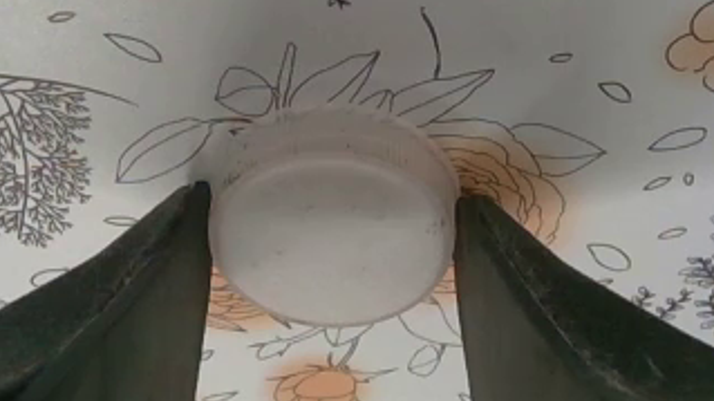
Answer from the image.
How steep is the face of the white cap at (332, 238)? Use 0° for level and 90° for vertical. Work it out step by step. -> Normal (right, down, forward): x=-0.01, y=0.63, z=-0.78
Up: x=-0.02, y=0.70, z=-0.71
Result: 6 deg
